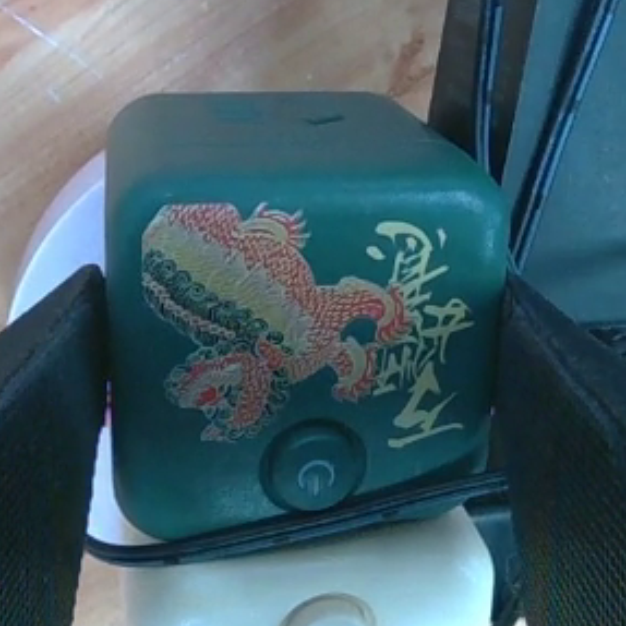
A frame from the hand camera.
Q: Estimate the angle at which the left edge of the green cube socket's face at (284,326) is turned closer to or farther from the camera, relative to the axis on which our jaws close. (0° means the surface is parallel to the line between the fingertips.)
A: closer by 9°
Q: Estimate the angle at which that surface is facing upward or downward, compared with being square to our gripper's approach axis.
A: up by 41°
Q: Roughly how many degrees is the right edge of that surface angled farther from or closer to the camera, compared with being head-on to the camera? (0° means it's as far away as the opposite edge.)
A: farther by 7°
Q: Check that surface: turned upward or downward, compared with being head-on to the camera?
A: down
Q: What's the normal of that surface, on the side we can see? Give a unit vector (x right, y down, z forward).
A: [0.14, 0.30, -0.94]
